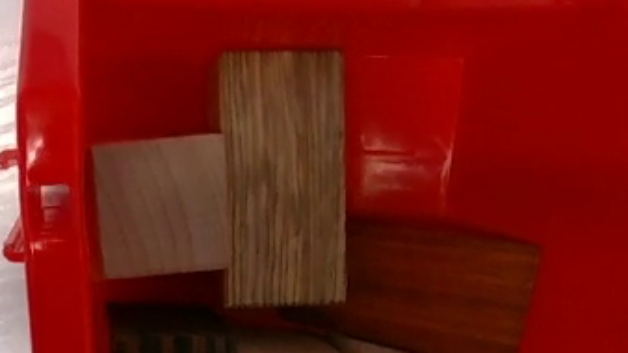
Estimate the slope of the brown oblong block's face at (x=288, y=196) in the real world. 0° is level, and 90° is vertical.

9 deg

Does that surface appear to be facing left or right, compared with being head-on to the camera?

Right

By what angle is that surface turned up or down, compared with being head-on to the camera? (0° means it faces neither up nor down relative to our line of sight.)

Up by 2 deg

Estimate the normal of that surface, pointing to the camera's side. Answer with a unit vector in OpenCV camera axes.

[0.33, -0.06, -0.94]

